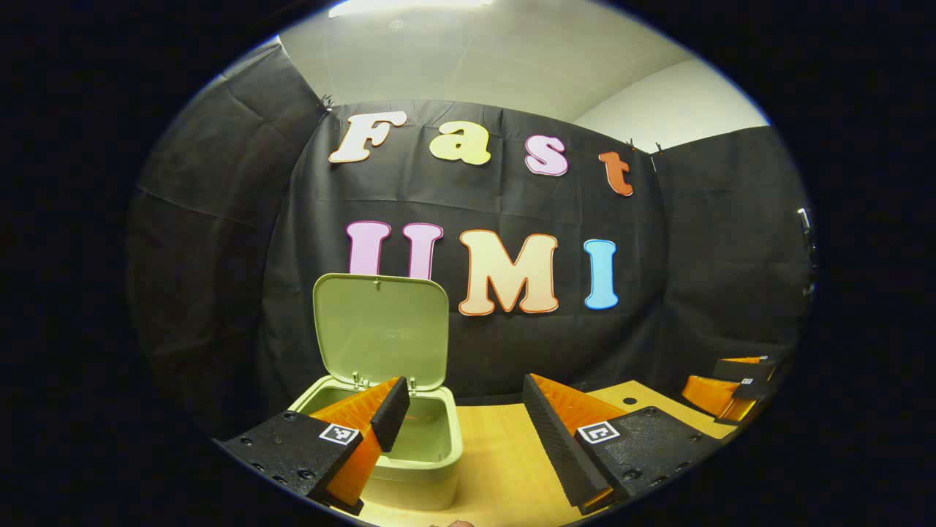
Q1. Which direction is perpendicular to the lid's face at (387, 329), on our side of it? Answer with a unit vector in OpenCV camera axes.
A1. (0.17, 0.07, -0.98)

